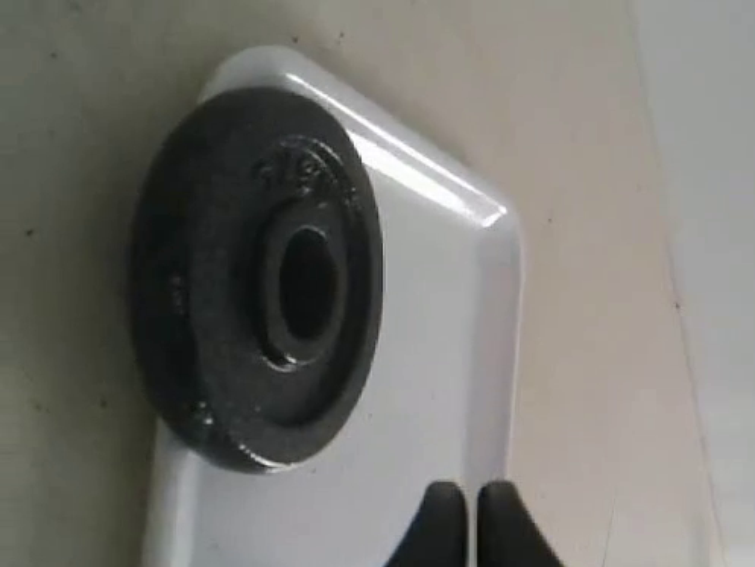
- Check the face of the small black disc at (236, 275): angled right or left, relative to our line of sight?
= Right.
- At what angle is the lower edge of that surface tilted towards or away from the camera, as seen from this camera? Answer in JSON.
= {"direction": "none", "degrees": 0}
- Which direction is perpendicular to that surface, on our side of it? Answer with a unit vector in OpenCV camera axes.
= [0.90, 0.01, -0.44]
